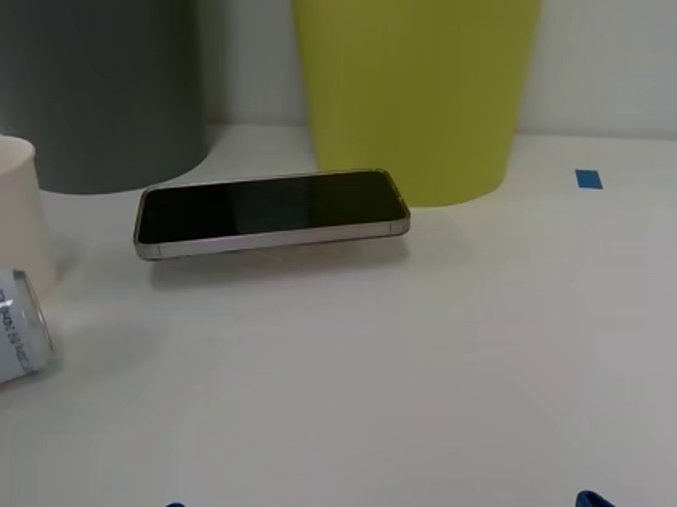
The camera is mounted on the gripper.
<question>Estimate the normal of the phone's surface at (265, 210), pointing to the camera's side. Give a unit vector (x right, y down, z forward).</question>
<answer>(-0.04, -0.86, -0.51)</answer>
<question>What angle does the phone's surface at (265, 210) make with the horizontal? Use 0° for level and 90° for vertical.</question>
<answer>1°</answer>
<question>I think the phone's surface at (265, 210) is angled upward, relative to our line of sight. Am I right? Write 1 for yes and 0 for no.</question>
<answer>1</answer>
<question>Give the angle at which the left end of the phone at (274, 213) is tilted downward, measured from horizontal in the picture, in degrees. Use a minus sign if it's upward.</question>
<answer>6</answer>
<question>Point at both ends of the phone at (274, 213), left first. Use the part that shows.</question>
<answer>(132, 228) and (408, 199)</answer>
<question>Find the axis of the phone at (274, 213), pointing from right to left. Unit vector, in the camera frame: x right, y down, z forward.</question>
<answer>(-0.98, 0.12, -0.13)</answer>
